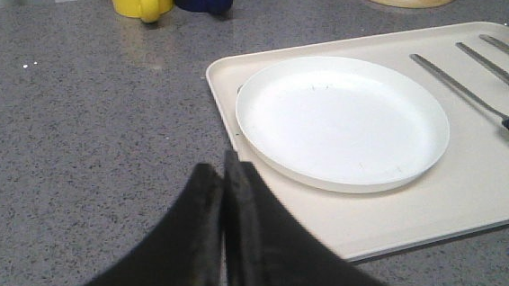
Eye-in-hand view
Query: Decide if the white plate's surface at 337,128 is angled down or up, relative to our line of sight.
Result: up
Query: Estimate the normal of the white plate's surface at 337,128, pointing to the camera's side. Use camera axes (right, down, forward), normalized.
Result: [0.00, -0.74, -0.67]
